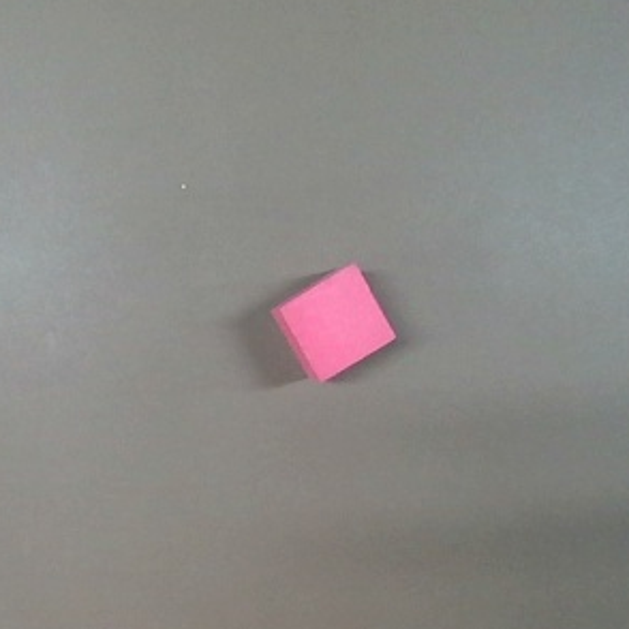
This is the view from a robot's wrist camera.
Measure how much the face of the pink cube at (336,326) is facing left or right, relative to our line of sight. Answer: right by 9 degrees
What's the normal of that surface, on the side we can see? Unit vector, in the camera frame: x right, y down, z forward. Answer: [0.13, -0.02, -0.99]
